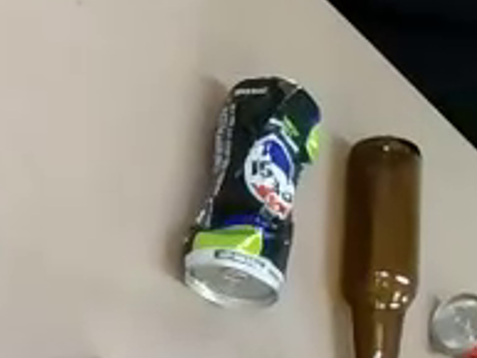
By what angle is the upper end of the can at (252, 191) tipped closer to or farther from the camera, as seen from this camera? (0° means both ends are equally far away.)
31 degrees farther from the camera
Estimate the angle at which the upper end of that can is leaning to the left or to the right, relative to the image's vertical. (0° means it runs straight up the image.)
12 degrees to the right
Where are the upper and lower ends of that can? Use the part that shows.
(277, 77) and (227, 306)
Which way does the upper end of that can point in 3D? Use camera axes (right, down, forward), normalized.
[0.19, -0.84, 0.51]
